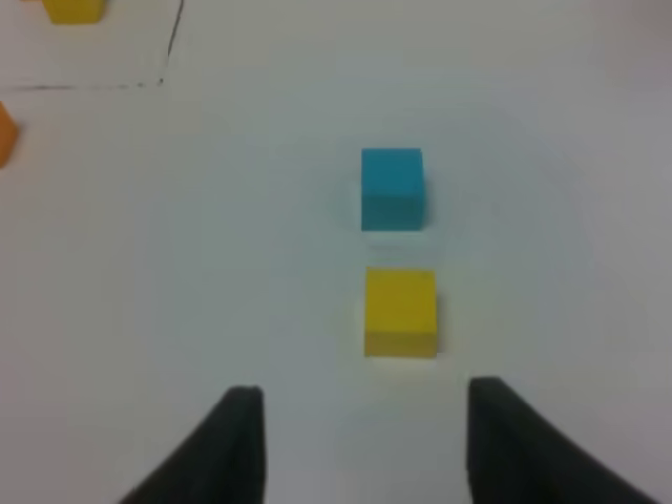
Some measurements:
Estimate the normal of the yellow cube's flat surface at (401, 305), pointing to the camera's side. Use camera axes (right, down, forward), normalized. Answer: x=-0.03, y=-0.52, z=-0.85
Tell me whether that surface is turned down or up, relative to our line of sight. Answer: up
